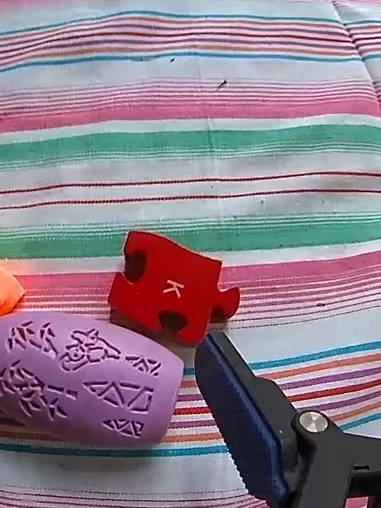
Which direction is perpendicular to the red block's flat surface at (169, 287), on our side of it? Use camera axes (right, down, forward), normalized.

[0.10, -0.29, -0.95]

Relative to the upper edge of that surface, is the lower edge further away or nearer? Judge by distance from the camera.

Nearer.

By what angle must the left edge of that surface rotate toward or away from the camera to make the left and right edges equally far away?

Turn it away from the camera by 3 degrees.

